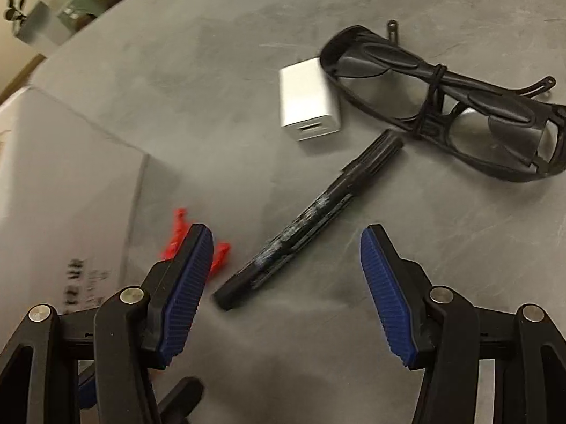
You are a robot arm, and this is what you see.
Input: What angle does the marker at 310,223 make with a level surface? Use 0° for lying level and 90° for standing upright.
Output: 1°
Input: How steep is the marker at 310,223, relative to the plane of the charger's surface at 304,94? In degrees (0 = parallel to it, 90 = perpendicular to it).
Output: 3°
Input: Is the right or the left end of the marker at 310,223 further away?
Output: the left end
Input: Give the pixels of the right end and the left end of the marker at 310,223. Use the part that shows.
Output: 397,134 and 218,306
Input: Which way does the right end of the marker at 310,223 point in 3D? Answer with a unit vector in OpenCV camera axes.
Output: x=0.70, y=-0.69, z=-0.18
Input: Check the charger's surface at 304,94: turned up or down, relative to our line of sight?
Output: up
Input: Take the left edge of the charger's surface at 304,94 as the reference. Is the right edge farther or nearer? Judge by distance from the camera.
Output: nearer
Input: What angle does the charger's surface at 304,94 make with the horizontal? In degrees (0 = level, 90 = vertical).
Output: 3°
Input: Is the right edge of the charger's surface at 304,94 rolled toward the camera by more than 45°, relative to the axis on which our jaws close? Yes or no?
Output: no
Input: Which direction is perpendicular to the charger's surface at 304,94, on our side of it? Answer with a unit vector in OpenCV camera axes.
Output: x=-0.48, y=-0.20, z=-0.85
